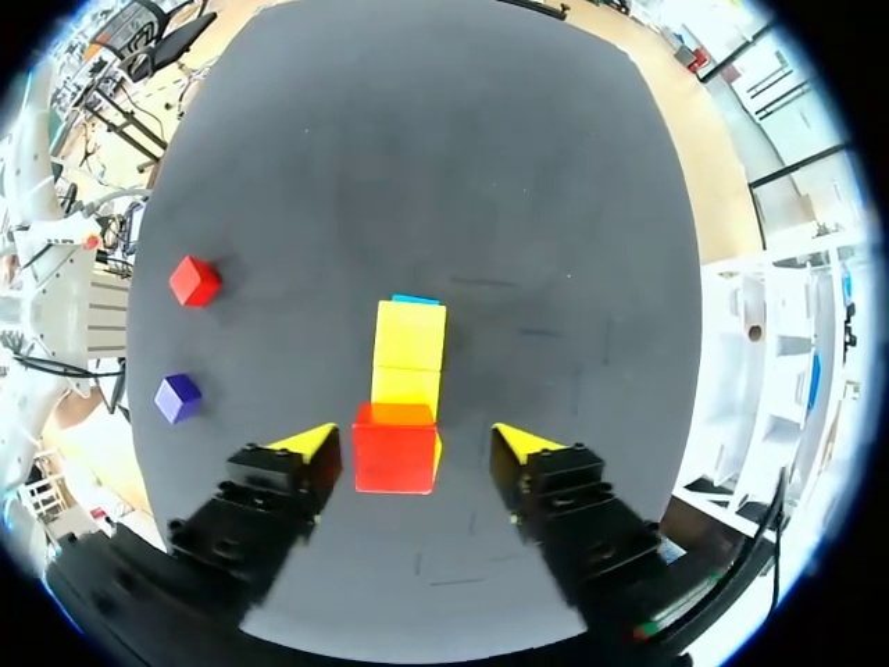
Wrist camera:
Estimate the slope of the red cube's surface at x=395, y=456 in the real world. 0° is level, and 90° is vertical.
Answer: 3°
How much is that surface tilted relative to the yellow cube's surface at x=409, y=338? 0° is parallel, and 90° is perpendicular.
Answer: 4°
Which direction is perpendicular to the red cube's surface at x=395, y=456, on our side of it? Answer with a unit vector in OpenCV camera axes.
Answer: x=0.14, y=0.06, z=-0.99
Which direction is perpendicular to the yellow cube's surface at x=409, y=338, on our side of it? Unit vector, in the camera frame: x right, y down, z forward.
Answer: x=0.12, y=-0.01, z=-0.99
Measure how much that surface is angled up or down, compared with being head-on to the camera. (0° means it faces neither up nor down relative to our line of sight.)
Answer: 0°
